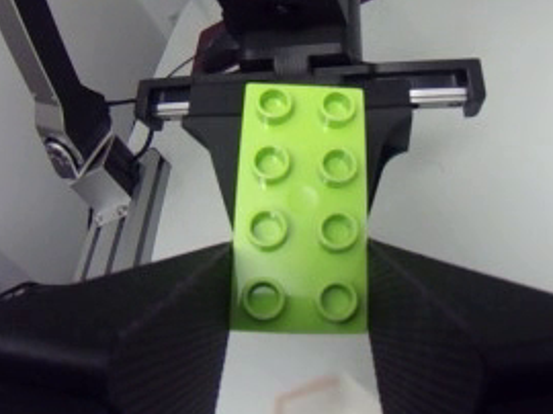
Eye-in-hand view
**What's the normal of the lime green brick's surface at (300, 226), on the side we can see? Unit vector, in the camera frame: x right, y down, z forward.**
(-0.05, -0.27, -0.96)

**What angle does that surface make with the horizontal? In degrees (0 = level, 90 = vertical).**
37°

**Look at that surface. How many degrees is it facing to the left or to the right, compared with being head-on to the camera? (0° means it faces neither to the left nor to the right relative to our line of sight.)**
0°

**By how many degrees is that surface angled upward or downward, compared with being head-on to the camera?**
Up by 14°

